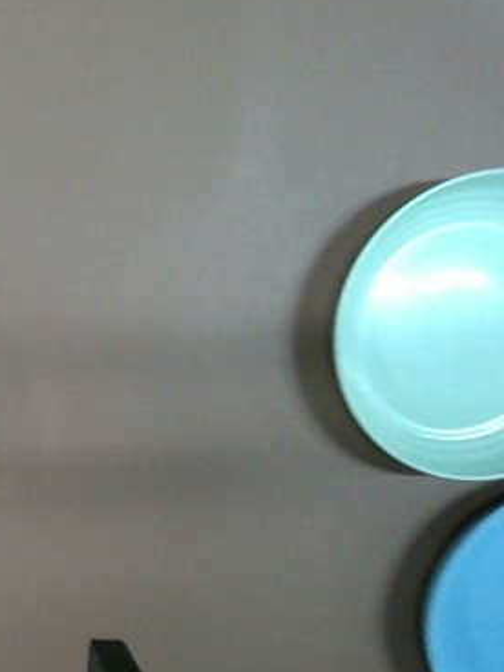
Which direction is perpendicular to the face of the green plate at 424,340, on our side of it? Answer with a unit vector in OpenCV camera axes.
x=0.43, y=0.04, z=-0.90
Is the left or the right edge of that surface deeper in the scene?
right
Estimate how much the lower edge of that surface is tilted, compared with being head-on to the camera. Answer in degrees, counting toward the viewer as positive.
-4
